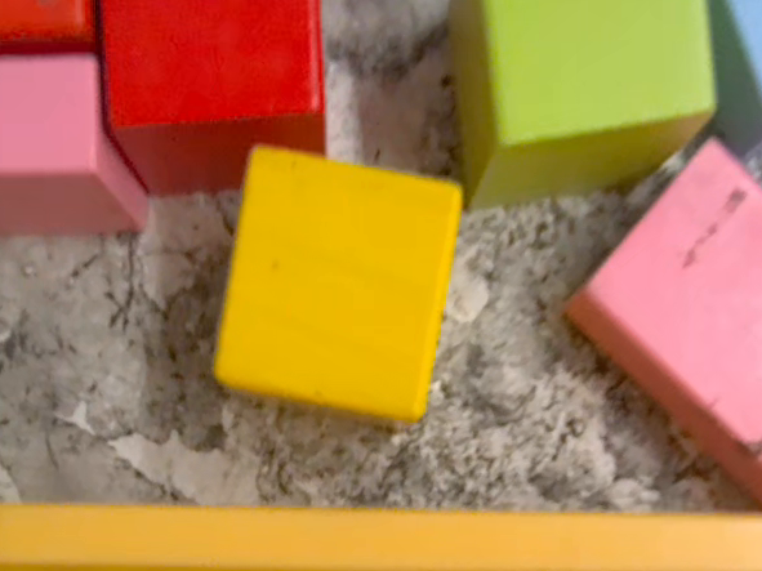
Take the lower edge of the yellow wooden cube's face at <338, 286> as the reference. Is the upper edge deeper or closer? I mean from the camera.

Deeper

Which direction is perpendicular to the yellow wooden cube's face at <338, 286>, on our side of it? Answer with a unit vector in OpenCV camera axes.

[0.10, -0.18, -0.98]

